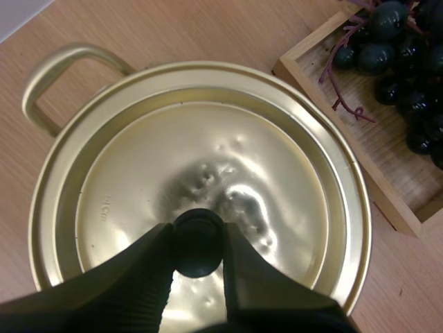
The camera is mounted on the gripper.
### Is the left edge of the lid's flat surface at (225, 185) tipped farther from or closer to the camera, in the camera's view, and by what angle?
Closer by 1°.

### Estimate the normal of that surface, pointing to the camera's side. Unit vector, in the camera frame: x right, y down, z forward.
(-0.01, 0.04, -1.00)

